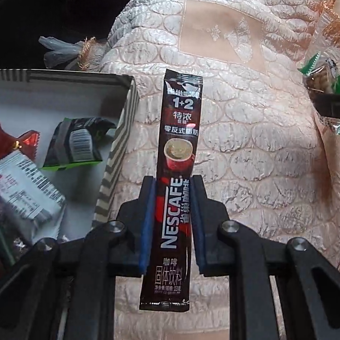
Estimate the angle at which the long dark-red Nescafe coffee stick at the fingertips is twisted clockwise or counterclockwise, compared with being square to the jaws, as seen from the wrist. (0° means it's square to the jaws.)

Clockwise by 6 degrees.

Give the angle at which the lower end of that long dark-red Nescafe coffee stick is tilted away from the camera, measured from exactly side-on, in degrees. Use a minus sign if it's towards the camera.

-11

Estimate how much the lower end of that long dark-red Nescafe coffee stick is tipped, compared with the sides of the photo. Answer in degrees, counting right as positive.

-5

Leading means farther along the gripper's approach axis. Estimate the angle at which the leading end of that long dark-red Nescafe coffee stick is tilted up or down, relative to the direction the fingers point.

Up by 49 degrees.

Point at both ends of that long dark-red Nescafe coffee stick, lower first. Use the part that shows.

(x=163, y=312) and (x=183, y=71)

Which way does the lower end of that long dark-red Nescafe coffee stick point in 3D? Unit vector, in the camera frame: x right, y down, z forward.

x=-0.08, y=0.97, z=-0.24

